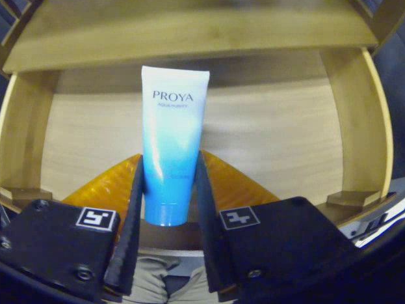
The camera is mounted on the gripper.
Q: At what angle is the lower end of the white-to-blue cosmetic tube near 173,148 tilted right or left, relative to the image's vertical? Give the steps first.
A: Ends: lower 162,225; upper 182,68
Result: Left by 7°
